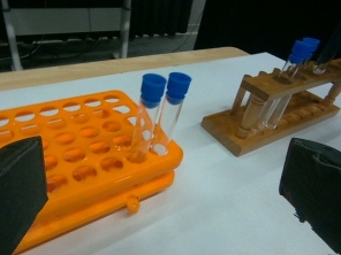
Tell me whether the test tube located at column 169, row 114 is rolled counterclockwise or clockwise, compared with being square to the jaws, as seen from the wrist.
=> clockwise
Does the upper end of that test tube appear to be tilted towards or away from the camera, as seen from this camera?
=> towards the camera
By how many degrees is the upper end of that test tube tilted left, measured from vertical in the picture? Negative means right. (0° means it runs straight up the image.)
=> -18
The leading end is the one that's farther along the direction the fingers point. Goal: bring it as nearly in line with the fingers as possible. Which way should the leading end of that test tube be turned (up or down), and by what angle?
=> turn it 66° up
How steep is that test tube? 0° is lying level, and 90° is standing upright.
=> 86°
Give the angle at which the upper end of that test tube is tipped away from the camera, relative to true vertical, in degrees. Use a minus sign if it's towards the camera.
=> -1
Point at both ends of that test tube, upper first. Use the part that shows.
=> column 182, row 73 and column 156, row 154
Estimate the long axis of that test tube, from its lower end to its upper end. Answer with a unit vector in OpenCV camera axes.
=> (0.25, -0.76, -0.60)
